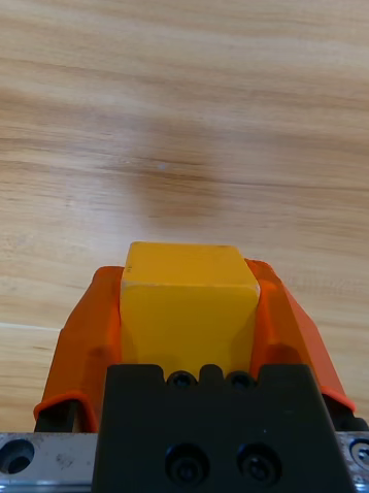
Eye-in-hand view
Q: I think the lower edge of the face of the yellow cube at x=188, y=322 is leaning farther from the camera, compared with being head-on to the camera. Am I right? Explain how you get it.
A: Normal (right, down, forward): (0.09, 0.34, -0.94)
Result: Yes.
